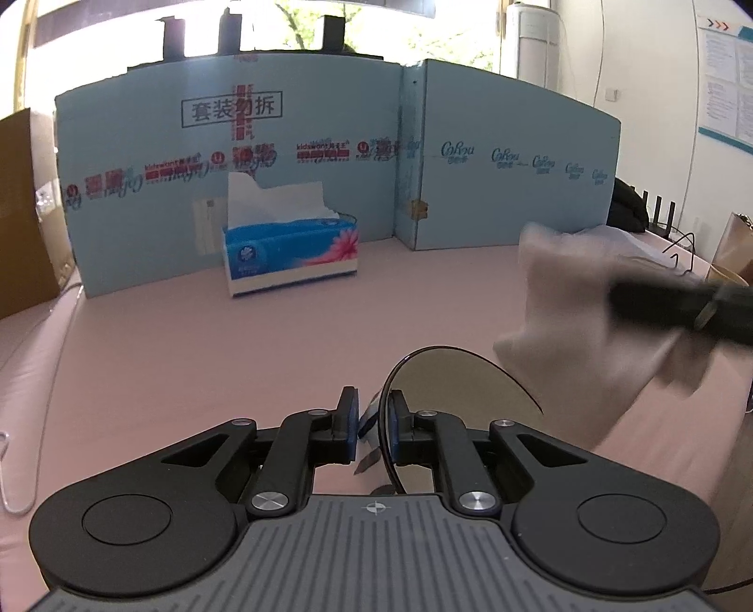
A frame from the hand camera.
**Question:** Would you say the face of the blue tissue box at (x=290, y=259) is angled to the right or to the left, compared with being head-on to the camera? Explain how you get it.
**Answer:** Normal (right, down, forward): [0.46, 0.41, -0.78]
Result: right

